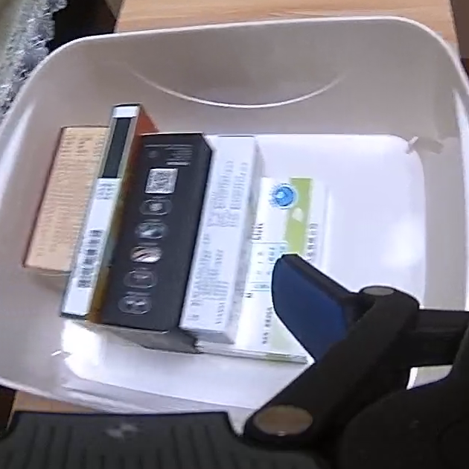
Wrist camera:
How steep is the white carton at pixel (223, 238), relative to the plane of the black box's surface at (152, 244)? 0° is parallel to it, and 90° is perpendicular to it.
0°.
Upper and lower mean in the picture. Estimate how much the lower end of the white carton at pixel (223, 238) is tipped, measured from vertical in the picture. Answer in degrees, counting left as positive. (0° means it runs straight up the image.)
7
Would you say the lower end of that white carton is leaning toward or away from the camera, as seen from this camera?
Toward.
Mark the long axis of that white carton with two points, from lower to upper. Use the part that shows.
(209, 341) and (235, 134)
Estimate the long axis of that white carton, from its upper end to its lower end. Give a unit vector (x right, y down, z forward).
[-0.10, 0.94, -0.32]
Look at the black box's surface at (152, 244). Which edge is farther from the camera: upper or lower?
Upper.
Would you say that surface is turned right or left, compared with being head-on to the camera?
Left.
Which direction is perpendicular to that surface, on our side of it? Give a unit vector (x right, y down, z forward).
[-0.18, -0.34, -0.93]
